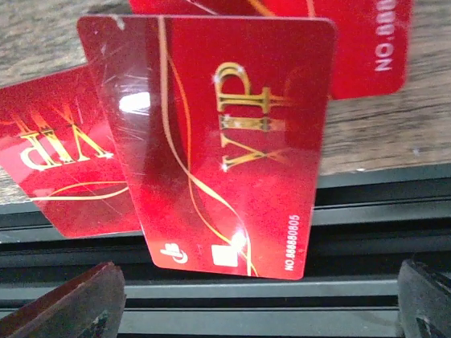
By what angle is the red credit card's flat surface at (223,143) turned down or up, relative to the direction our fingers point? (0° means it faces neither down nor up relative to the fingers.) 11° down
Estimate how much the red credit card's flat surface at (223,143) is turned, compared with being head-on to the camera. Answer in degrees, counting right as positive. -13
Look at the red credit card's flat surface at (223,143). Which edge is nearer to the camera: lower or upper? upper
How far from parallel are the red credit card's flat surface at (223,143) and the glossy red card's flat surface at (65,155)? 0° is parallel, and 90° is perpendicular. 0°
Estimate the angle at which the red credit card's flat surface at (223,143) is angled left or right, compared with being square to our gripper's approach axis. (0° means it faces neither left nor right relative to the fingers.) 6° left
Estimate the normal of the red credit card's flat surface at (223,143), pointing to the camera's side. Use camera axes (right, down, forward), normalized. (-0.19, 0.59, -0.79)
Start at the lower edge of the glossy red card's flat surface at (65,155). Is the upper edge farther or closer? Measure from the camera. closer
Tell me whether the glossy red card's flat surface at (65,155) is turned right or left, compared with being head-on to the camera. left
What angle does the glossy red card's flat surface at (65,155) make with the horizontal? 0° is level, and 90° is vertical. 1°
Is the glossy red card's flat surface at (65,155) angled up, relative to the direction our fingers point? nope
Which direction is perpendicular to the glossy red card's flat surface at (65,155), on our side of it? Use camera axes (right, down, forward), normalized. (-0.19, 0.59, -0.79)
